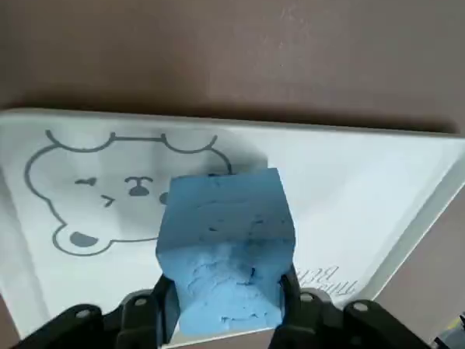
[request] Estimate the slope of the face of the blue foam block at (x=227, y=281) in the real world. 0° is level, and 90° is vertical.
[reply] 19°
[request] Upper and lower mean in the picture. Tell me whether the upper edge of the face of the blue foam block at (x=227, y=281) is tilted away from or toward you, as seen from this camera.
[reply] Toward
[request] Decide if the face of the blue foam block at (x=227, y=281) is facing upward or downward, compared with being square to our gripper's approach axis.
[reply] Down
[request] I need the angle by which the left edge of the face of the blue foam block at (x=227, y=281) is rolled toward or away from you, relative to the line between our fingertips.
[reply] 4° toward
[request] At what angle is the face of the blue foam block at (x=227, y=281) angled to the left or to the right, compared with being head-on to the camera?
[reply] 0°
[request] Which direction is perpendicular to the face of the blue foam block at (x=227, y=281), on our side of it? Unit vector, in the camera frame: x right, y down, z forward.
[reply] [0.01, 0.41, -0.91]
